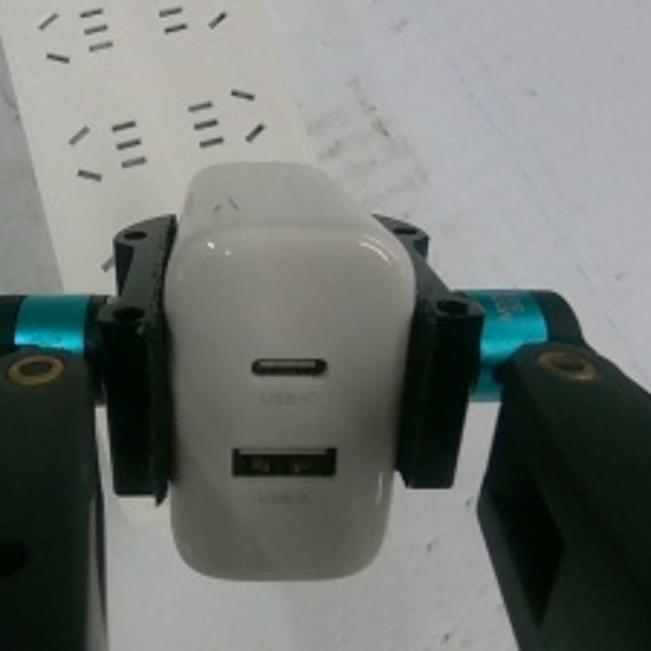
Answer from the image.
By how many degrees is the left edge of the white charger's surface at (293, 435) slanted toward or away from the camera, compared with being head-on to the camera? 8° toward the camera
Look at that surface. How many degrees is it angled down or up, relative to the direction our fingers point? 1° down
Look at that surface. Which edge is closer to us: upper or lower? The upper edge
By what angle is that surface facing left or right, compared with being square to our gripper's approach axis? 0°
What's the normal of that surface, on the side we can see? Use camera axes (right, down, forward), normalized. [0.17, 0.36, -0.92]
